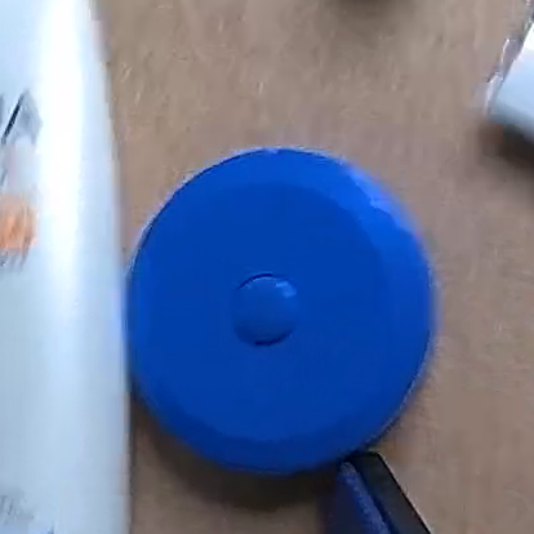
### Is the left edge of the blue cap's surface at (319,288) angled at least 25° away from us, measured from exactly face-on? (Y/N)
N

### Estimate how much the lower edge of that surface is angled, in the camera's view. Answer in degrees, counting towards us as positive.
4

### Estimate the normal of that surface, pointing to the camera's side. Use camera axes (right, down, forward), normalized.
(-0.34, -0.08, -0.94)

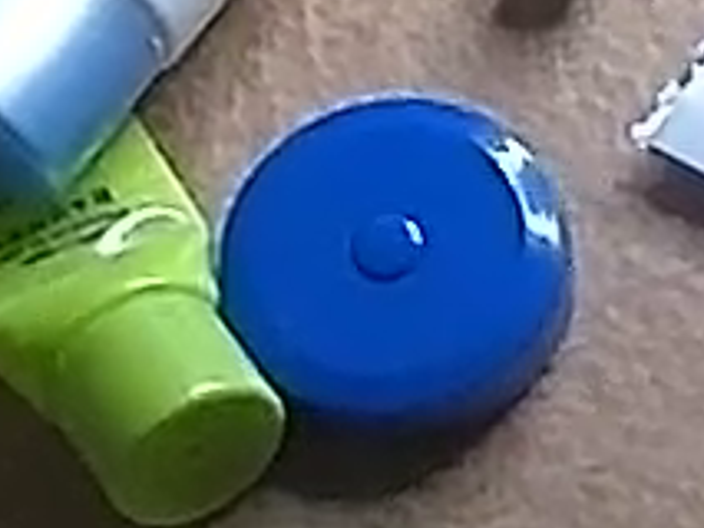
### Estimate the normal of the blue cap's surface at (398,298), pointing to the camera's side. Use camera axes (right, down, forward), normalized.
(-0.23, -0.40, -0.89)

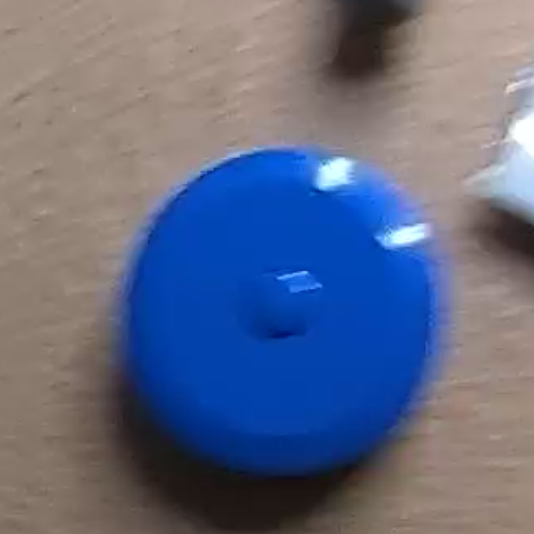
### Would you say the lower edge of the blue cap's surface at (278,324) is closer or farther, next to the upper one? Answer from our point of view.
Closer

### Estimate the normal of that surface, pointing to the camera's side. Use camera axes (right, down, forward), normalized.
(-0.10, -0.21, -0.97)

